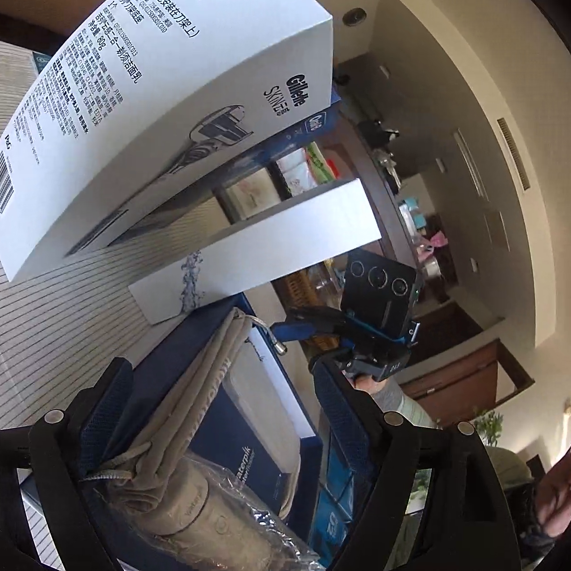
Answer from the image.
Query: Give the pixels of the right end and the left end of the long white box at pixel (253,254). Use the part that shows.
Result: (369,200) and (138,309)
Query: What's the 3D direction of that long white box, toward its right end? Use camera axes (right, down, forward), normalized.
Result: x=0.90, y=-0.37, z=-0.25
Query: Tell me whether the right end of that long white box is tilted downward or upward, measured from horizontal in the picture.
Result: up
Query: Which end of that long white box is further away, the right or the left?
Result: left
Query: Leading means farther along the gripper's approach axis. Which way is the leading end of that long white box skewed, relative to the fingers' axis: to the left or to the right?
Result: left
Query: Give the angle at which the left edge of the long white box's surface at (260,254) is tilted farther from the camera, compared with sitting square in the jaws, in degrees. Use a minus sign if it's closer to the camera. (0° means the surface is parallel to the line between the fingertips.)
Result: 19
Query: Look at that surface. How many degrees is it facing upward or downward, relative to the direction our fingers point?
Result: 7° down
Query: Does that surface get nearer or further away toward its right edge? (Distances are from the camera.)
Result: nearer
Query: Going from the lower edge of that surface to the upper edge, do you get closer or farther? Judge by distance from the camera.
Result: closer
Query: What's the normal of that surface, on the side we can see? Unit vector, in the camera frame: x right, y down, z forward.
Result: x=-0.12, y=0.36, z=-0.93
